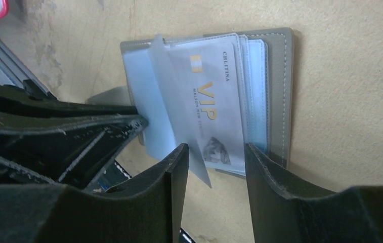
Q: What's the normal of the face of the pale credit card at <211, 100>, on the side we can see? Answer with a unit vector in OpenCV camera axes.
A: [-0.54, 0.31, -0.79]
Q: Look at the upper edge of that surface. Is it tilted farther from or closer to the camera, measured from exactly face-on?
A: Closer to the camera.
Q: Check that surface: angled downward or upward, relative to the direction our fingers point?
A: Upward.
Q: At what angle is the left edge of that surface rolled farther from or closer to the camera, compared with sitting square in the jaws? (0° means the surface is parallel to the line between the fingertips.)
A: Farther from the camera by 26°.
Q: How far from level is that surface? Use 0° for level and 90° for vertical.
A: 9°.
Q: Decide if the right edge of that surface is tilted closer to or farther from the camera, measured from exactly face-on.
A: Closer to the camera.
